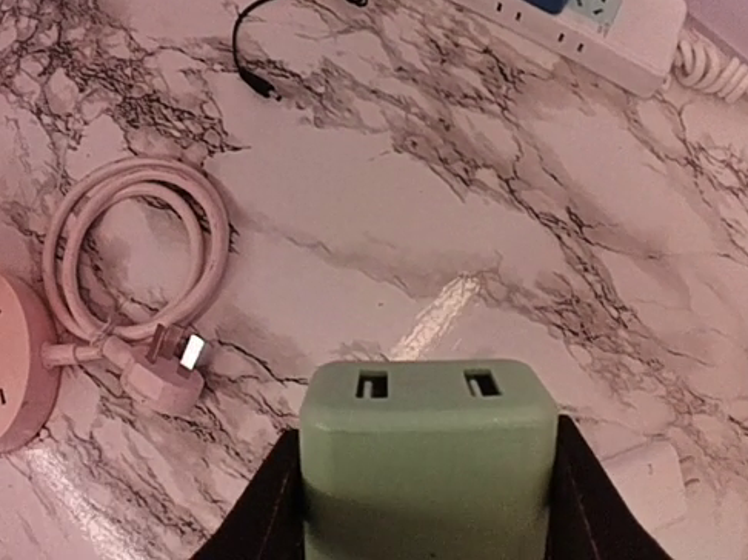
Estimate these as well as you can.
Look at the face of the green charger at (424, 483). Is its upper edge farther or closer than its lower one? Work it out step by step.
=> Normal (right, down, forward): (-0.02, 0.18, -0.98)
Result: Closer
